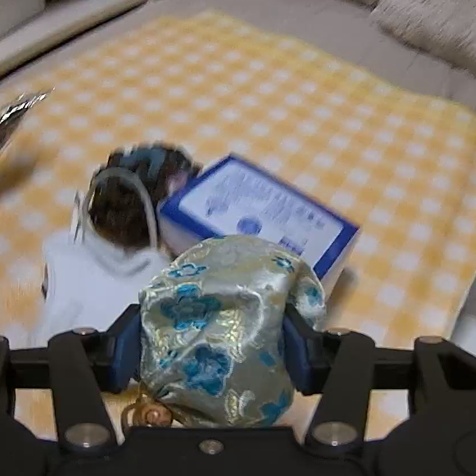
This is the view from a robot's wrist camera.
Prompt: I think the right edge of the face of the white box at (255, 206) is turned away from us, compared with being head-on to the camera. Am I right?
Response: Yes.

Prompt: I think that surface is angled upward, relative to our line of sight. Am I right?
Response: Yes.

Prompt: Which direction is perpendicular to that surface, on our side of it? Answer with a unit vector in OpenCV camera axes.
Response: x=0.11, y=-0.62, z=-0.78

